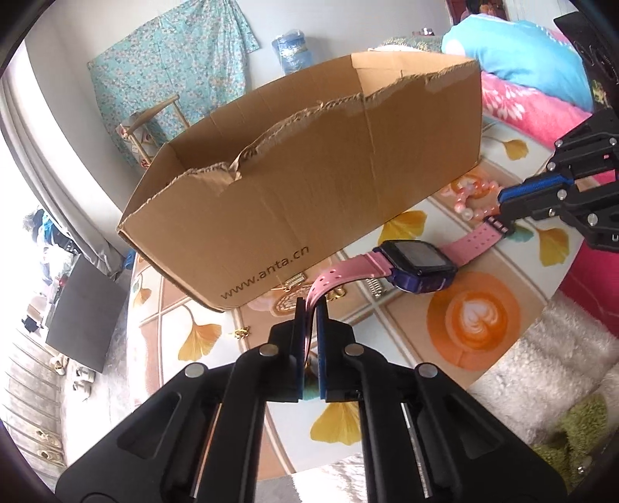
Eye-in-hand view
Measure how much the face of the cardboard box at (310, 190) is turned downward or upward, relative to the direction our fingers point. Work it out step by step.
Normal (right, down, forward): (0.38, 0.65, -0.66)
Fingers: (0.00, -0.28, 0.96)
Result: Down by 28 degrees.
